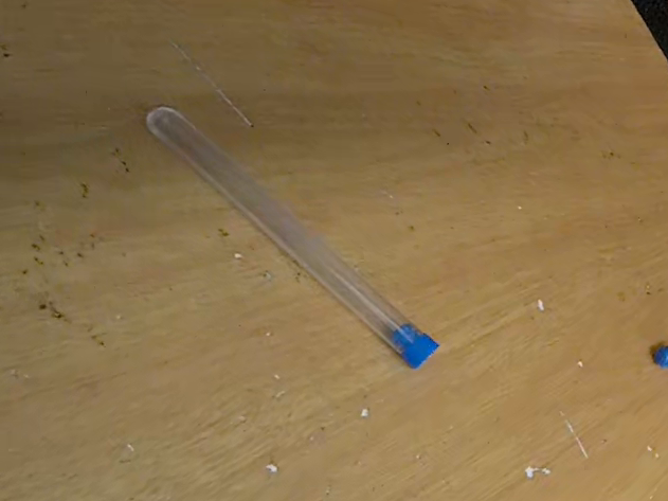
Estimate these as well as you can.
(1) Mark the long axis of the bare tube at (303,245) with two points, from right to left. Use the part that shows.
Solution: (427,358) and (152,110)
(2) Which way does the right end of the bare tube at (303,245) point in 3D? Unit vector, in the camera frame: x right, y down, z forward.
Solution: x=0.69, y=0.71, z=-0.13
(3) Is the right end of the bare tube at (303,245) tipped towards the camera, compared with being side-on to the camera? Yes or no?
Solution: Yes.
